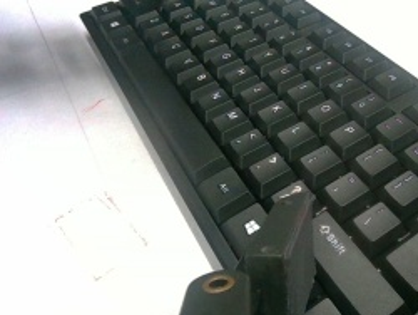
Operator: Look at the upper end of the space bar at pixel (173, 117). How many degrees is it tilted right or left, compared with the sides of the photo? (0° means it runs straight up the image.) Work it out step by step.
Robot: Ends: upper (128, 50); lower (212, 176)
Result: Left by 34 degrees.
